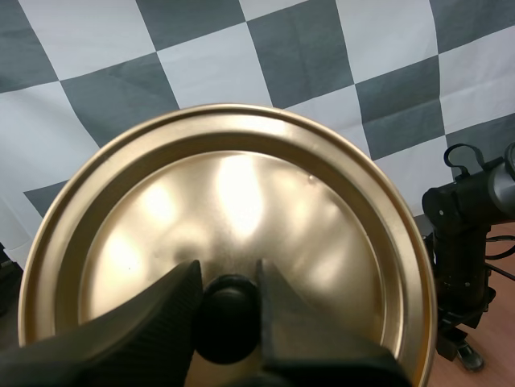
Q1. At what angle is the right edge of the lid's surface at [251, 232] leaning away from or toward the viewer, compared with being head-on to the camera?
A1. toward by 2 degrees

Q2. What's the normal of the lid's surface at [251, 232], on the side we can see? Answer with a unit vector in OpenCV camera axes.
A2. [-0.01, -0.13, -0.99]

